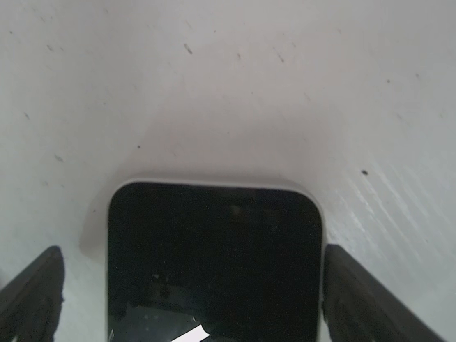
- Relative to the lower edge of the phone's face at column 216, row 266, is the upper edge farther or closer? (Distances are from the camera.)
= Closer
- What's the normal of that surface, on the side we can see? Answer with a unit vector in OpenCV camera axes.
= (0.05, 0.27, -0.96)
